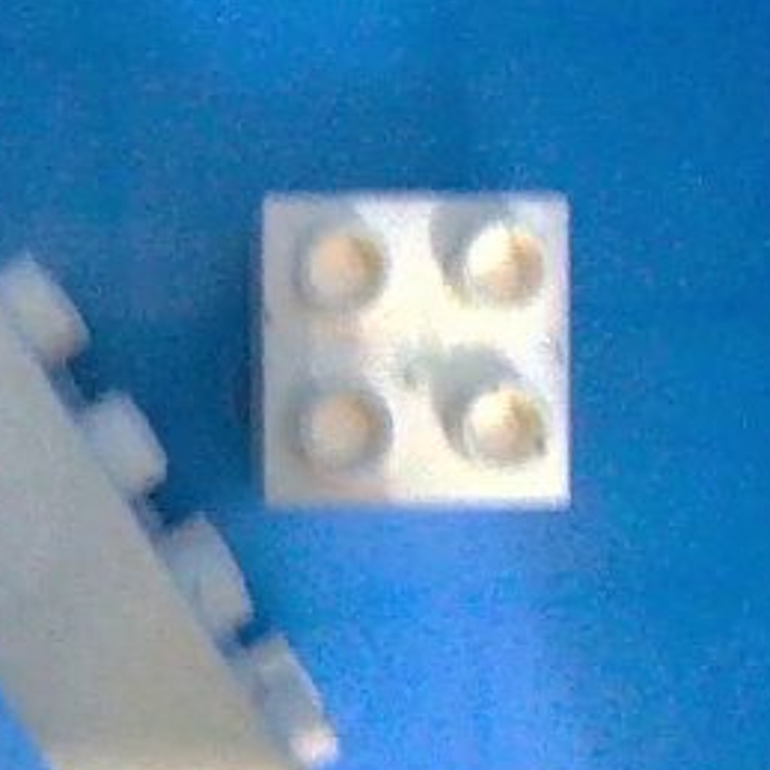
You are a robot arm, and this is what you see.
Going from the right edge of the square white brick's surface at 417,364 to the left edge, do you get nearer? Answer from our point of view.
Yes.
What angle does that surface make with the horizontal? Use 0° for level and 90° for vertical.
1 degree.
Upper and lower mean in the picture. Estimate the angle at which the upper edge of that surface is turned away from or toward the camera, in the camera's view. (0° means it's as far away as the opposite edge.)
Toward the camera by 2 degrees.
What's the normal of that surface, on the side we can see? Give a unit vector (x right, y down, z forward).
[0.17, 0.05, -0.98]
